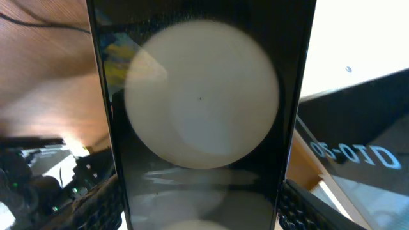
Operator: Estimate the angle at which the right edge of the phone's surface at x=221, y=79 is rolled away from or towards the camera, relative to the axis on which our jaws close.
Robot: 1° away from the camera.
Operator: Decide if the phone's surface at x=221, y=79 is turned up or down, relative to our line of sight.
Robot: Down.
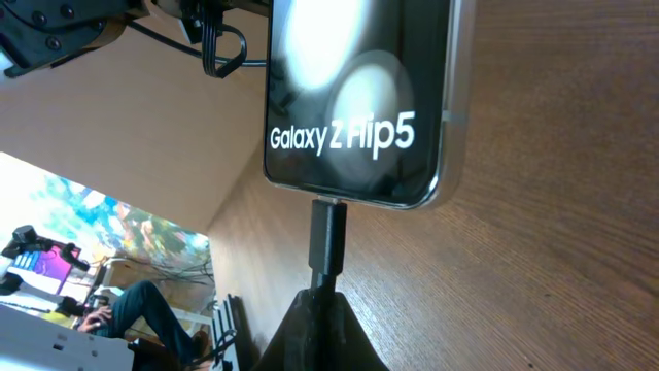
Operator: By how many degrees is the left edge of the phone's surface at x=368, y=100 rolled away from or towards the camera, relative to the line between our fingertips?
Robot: 50° away from the camera.
